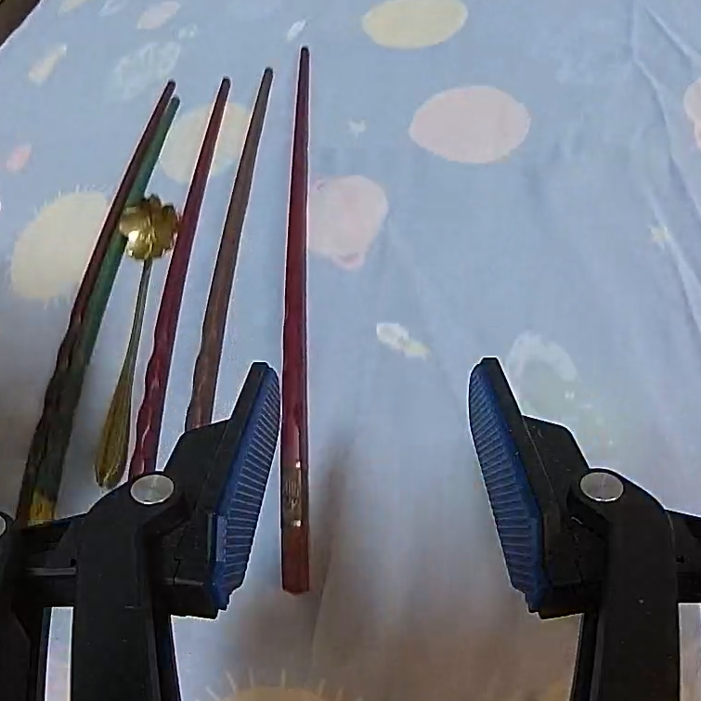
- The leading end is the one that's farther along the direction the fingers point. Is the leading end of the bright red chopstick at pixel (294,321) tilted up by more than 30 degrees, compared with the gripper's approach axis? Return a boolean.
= true
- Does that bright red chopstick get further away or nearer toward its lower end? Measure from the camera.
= nearer
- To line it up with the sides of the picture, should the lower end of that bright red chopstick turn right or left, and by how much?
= turn it right by 1 degree
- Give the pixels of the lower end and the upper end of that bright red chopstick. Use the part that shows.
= (297,593) and (304,47)
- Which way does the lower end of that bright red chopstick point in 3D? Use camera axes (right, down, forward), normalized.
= (0.03, 0.91, -0.40)
